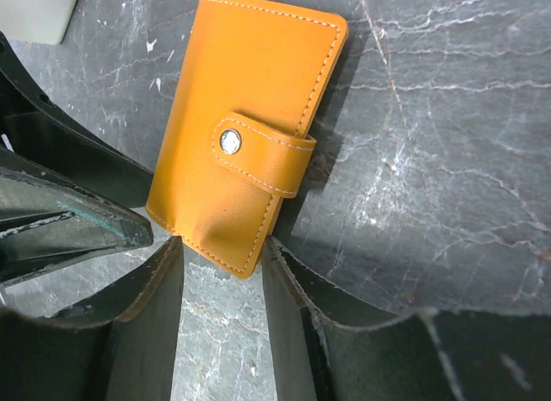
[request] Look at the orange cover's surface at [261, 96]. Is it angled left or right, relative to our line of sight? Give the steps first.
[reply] Normal (right, down, forward): [-0.45, 0.09, -0.89]
Result: left
